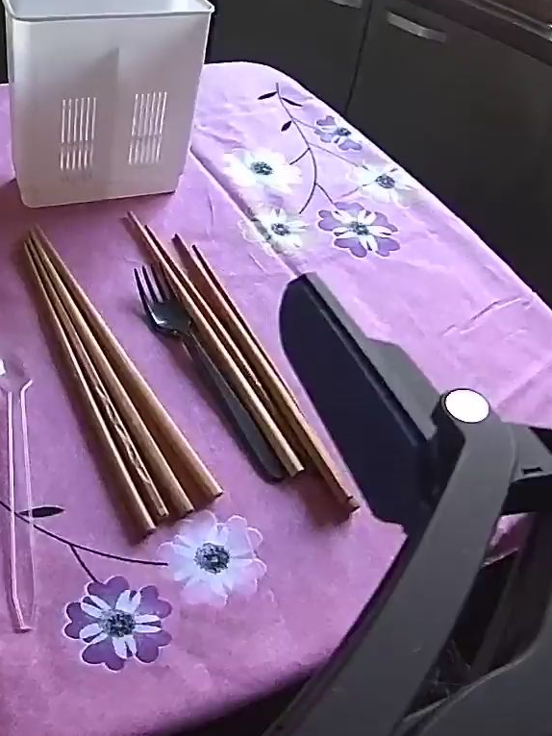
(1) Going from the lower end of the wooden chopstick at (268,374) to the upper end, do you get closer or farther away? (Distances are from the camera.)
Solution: farther away
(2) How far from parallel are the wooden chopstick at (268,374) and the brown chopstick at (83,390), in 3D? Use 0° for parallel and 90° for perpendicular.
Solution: 3°
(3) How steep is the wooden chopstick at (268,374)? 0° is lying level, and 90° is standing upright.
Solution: 1°
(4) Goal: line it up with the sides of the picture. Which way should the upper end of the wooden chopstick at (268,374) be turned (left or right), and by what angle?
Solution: turn it right by 31°
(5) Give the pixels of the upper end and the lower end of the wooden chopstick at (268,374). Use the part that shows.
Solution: (180,234) and (351,513)
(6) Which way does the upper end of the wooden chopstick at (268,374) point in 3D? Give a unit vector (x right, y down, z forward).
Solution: x=-0.49, y=-0.75, z=0.45
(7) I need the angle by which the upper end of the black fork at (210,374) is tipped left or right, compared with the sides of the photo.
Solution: left by 34°
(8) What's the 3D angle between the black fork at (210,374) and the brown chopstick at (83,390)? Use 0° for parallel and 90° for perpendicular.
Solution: 3°
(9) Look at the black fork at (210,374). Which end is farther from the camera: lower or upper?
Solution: upper
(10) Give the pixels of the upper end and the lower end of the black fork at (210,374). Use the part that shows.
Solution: (138,267) and (281,480)
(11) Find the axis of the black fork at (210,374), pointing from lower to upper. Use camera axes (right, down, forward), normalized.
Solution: x=-0.57, y=-0.74, z=0.36
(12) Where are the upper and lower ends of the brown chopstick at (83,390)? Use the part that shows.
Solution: (22,241) and (146,535)
